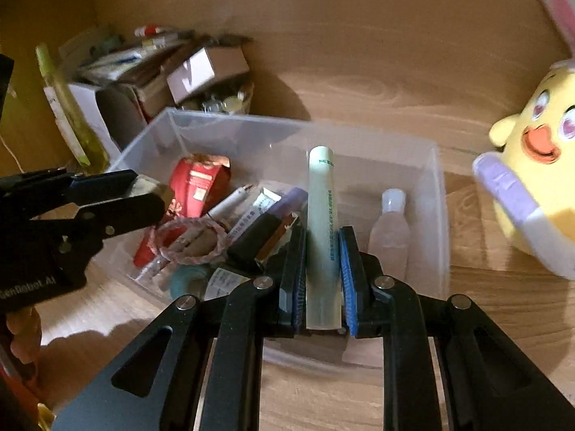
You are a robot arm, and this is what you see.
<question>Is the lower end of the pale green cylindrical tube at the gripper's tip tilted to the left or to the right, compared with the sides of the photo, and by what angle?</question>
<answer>to the right by 1°</answer>
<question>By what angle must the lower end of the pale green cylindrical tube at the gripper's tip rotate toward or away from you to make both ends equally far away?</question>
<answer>turn it away from me by 26°</answer>
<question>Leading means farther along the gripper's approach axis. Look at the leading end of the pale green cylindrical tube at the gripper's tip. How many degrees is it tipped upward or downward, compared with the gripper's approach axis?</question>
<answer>upward by 37°</answer>
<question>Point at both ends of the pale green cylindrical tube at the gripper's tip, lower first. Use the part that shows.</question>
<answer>(324, 329) and (321, 146)</answer>
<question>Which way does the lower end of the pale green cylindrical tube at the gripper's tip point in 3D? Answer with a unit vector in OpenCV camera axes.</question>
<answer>x=-0.06, y=0.88, z=-0.47</answer>
